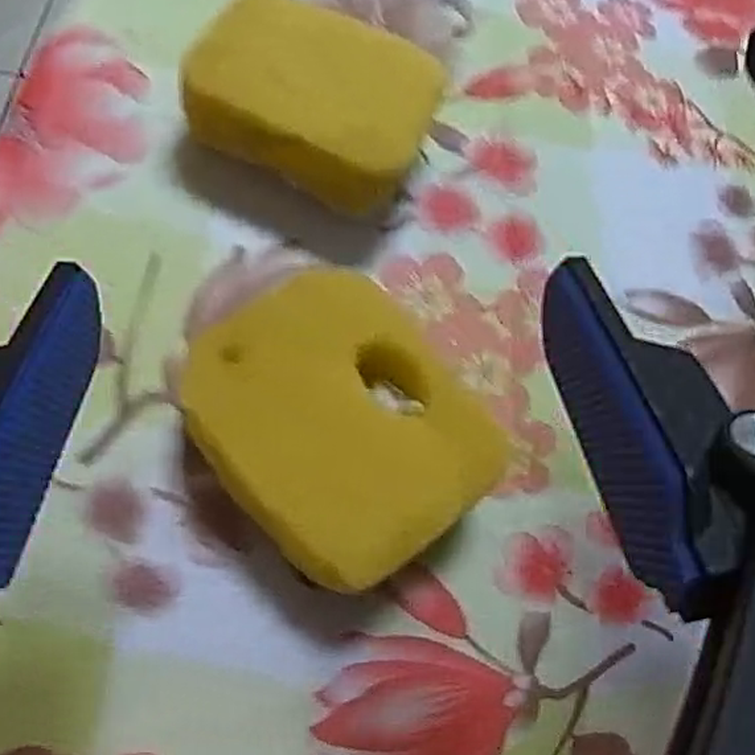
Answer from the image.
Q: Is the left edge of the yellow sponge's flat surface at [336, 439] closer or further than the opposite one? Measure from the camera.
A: Closer.
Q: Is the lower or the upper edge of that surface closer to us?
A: Lower.
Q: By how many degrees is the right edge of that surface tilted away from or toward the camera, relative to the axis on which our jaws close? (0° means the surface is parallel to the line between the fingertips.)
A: 6 degrees away.
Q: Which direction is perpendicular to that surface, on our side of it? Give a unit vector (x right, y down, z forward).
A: (0.18, -0.33, -0.93)
